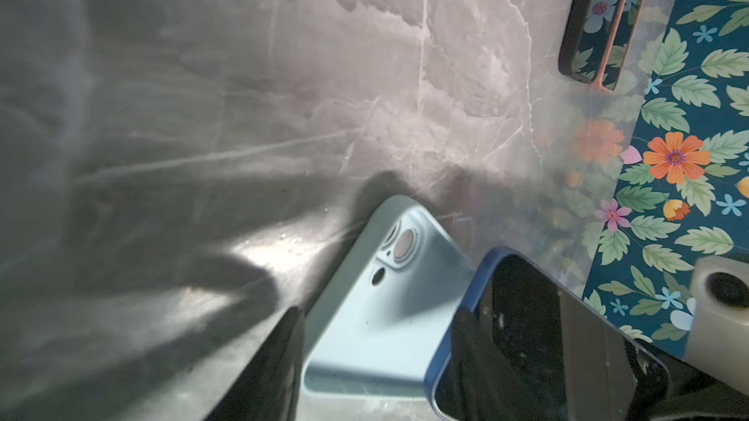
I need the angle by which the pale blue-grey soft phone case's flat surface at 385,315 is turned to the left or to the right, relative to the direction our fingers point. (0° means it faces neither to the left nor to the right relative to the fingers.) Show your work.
Normal (right, down, forward): x=0.65, y=0.41, z=-0.64
Fingers: x=0.00, y=-0.60, z=0.80
Result: 41° to the right.
